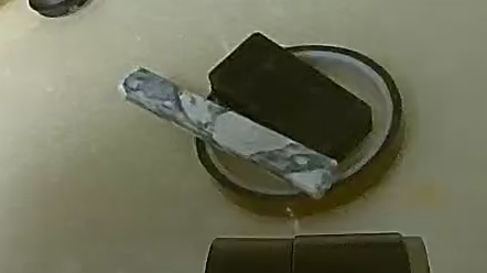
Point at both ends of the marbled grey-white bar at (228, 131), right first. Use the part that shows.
(334, 182) and (123, 79)
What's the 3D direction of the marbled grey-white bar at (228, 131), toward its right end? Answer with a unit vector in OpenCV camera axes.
(0.73, 0.35, -0.59)
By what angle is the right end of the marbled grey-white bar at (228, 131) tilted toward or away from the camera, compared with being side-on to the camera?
Toward the camera by 38 degrees
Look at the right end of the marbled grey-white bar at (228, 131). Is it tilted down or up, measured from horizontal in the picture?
Down
